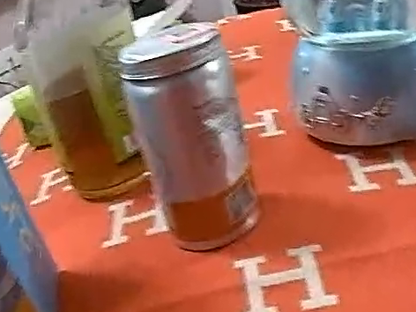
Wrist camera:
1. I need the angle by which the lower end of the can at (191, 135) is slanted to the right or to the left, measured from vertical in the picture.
15° right
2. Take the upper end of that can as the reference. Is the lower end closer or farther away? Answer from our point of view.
farther away
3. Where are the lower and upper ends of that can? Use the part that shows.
(223, 247) and (165, 23)
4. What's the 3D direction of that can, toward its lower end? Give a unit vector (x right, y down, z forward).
x=0.25, y=0.88, z=0.41
